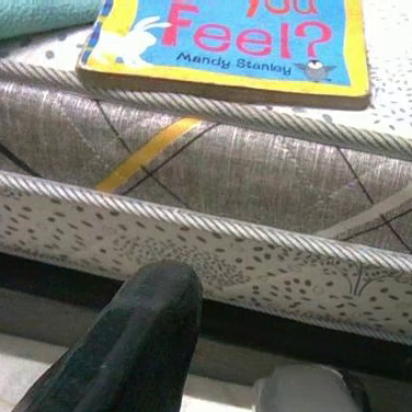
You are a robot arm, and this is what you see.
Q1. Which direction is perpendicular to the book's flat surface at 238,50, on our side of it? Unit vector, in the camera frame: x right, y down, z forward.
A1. x=-0.08, y=-0.60, z=-0.79

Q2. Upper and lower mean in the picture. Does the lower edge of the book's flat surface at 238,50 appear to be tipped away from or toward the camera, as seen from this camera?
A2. Toward the camera.

